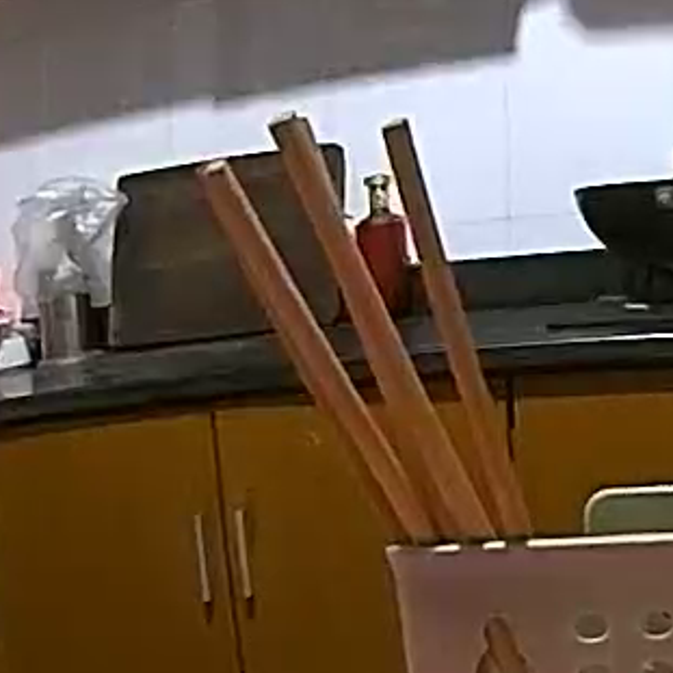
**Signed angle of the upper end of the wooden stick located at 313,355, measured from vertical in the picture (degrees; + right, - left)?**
-30

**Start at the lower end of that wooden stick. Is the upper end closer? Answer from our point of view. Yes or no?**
yes

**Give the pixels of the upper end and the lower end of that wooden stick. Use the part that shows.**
205,164 and 428,545

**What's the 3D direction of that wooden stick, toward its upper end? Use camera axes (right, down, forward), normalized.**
[-0.49, -0.81, -0.33]

